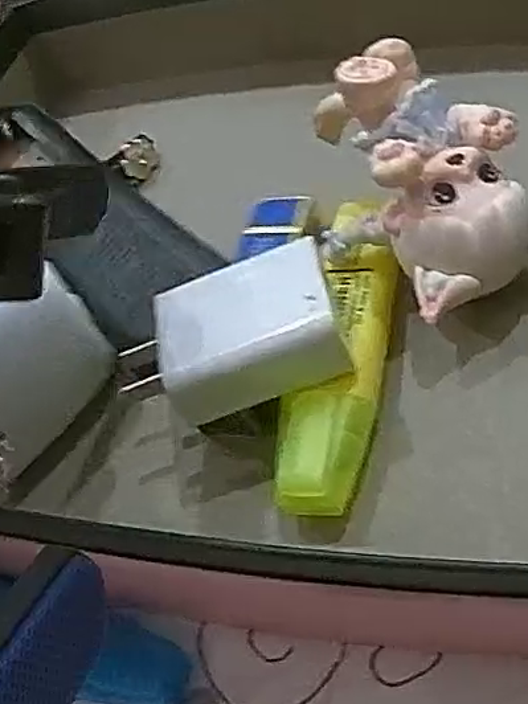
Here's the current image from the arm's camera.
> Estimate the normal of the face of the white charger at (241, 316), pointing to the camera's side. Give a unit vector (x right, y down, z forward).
(-0.37, -0.55, -0.75)
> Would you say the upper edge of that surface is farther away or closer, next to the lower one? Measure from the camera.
Farther away.
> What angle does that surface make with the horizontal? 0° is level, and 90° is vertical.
1°.
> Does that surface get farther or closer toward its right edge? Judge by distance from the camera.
Closer.
